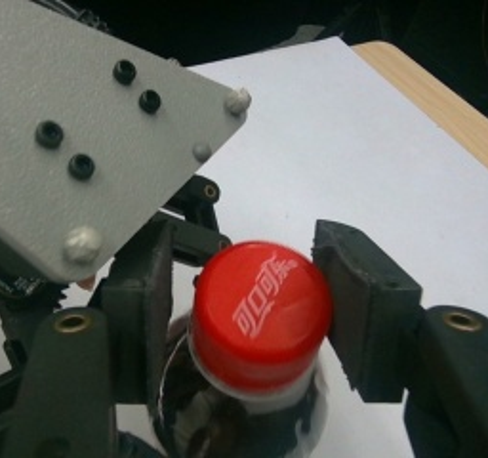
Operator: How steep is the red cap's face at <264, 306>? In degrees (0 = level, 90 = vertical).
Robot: 2 degrees.
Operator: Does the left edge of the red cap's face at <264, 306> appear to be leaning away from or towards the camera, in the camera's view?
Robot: Towards.
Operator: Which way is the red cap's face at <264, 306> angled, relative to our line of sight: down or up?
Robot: Up.
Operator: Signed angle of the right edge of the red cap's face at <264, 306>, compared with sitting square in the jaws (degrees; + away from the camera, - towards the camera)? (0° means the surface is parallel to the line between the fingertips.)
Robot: 4
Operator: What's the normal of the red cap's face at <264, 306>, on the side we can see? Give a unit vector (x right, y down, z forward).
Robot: x=0.14, y=-0.59, z=-0.80
